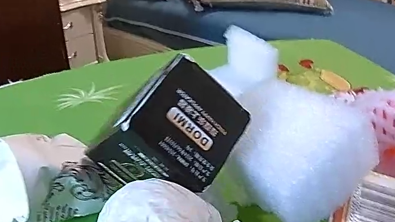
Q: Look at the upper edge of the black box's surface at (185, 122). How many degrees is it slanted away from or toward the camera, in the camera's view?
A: away from the camera by 6 deg
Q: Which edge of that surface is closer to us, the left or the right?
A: the left edge
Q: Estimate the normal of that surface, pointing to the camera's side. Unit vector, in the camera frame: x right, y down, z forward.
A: [0.46, -0.13, -0.88]
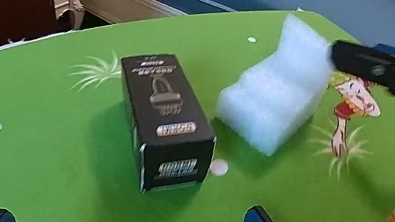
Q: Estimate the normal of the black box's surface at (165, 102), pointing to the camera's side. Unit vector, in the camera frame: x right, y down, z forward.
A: [0.16, -0.74, -0.65]
